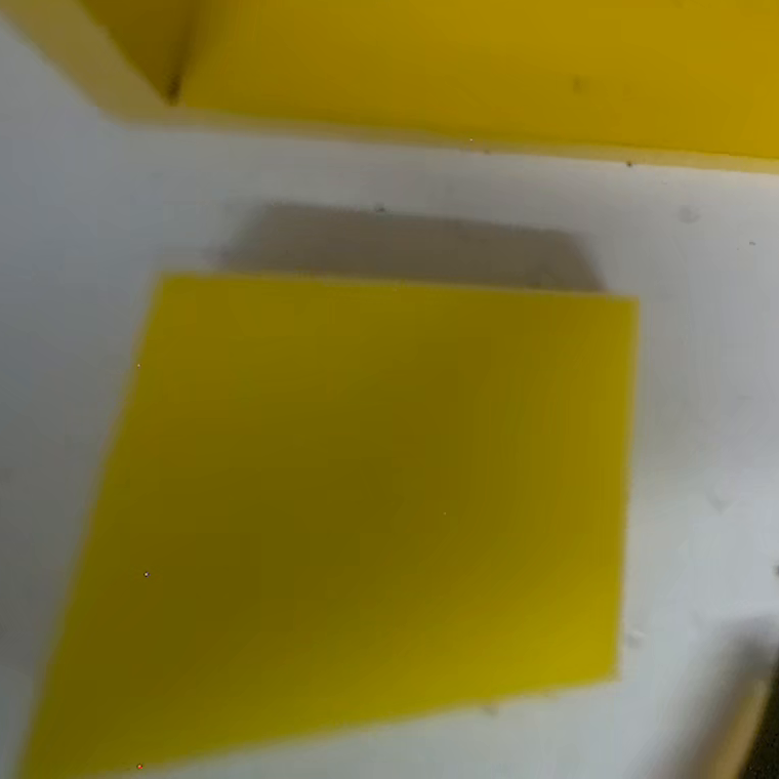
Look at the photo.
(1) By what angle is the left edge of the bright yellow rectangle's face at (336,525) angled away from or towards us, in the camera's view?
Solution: 6° away from us.
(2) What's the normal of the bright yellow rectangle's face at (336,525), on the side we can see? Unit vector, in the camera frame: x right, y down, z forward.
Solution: [-0.06, -0.04, -1.00]
